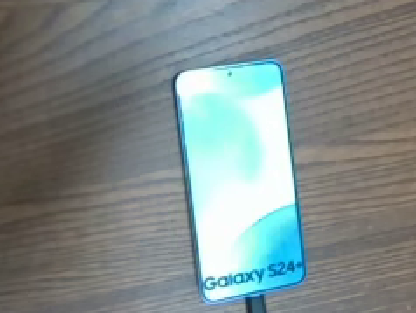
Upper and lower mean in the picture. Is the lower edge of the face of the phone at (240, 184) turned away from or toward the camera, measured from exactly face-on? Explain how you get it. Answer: Normal (right, down, forward): (0.17, 0.19, -0.97)
Result: away from the camera
